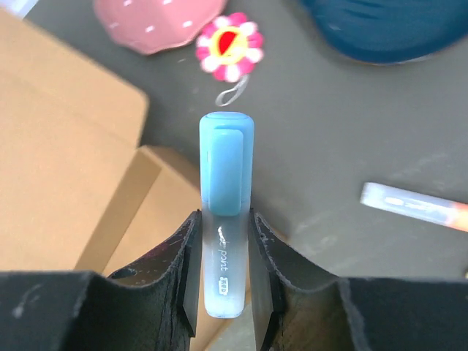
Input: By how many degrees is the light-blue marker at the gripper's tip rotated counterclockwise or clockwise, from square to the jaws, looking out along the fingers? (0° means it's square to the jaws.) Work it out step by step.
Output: Ends: upper (x=226, y=112); lower (x=224, y=317)
Axis, lower to upper (right, down, forward): (0.02, -0.92, -0.39)
Fingers: (0.00, -0.76, 0.65)
Result: 0 degrees
